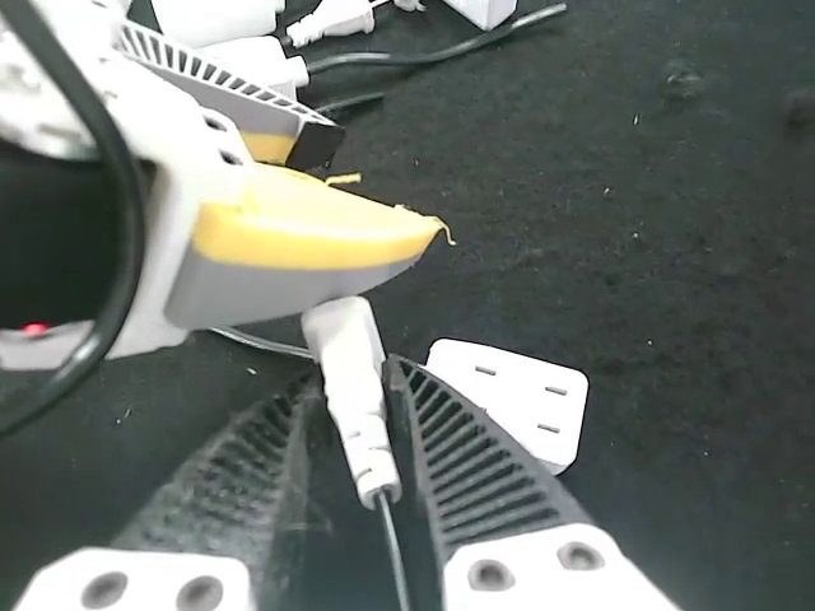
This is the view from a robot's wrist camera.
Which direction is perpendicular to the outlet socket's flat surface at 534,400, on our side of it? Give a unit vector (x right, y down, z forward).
x=0.02, y=-0.48, z=-0.88
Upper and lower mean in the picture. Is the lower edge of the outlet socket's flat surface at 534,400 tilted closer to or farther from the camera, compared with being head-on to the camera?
Closer
